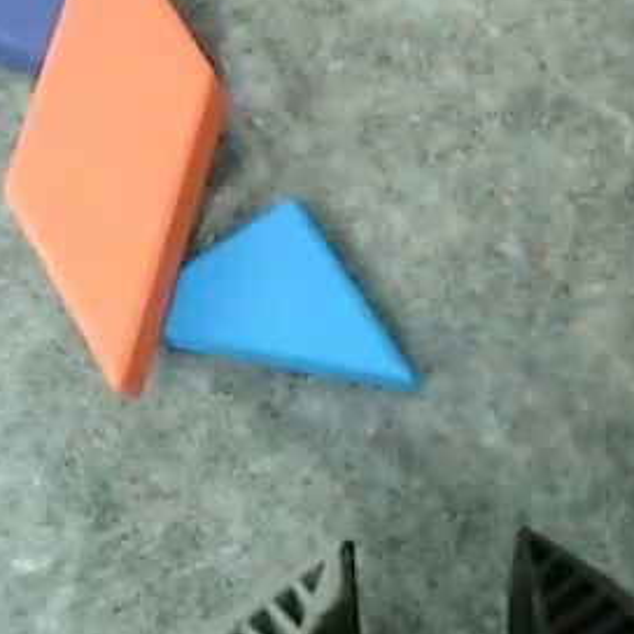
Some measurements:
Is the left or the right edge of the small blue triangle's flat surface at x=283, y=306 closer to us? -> The right edge.
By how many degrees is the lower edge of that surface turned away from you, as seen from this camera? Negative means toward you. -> -19
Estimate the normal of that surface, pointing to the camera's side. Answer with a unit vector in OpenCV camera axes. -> (-0.20, -0.31, -0.93)
